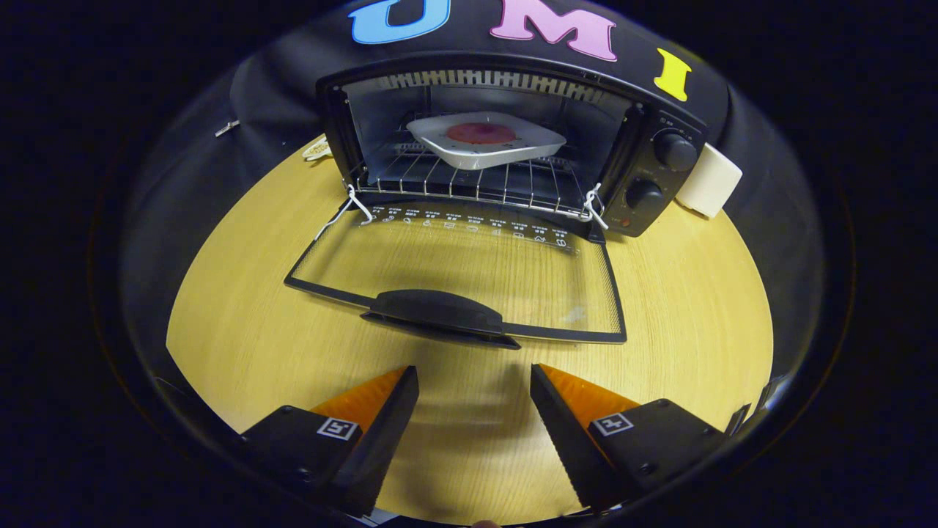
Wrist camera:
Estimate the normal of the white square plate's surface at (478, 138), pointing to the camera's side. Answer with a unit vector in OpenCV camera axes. x=0.06, y=-0.51, z=-0.86
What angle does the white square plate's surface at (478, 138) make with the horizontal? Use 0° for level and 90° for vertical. 2°
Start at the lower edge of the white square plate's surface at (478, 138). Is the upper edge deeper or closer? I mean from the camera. Deeper
